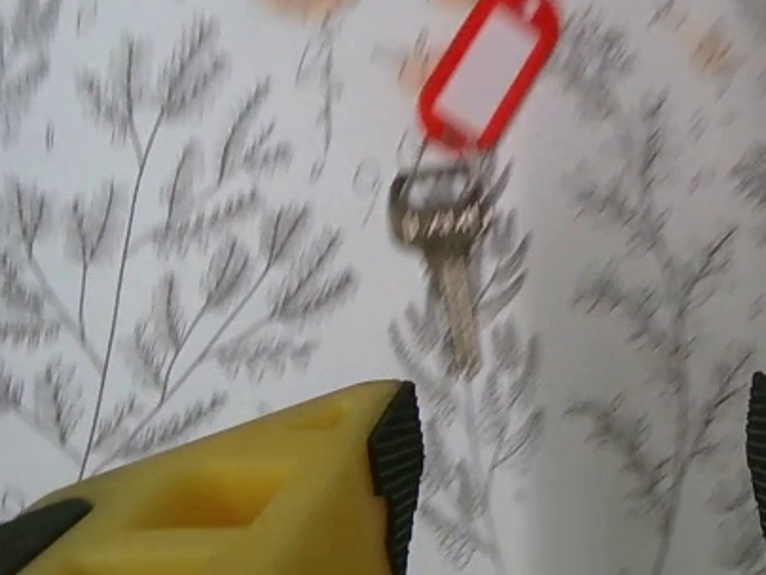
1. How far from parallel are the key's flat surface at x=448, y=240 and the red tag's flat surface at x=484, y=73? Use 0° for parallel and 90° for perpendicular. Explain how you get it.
Normal (right, down, forward): x=-0.07, y=0.14, z=-0.99
Other normal: x=-0.01, y=0.16, z=-0.99
Result: 3 degrees
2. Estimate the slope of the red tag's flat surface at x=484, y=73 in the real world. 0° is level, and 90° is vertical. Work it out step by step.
Normal (right, down, forward): x=-0.01, y=0.16, z=-0.99
Up: x=-0.07, y=0.14, z=-0.99
Result: 3 degrees
